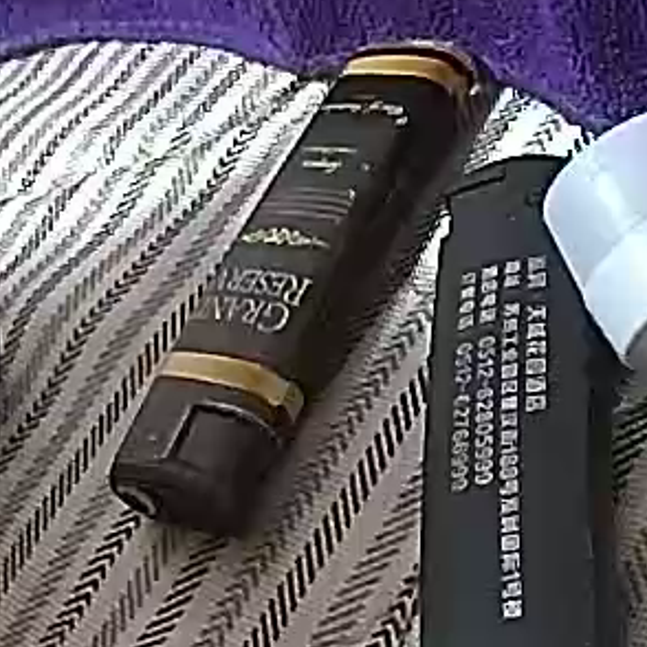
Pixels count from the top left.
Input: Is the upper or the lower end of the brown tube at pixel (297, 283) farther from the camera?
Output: upper
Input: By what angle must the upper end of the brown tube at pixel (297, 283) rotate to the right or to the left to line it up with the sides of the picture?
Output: turn it left by 29 degrees
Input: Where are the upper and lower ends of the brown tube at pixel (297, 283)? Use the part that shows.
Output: (443, 44) and (170, 532)
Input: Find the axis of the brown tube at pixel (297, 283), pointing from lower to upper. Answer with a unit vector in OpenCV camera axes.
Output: (0.44, -0.77, 0.47)
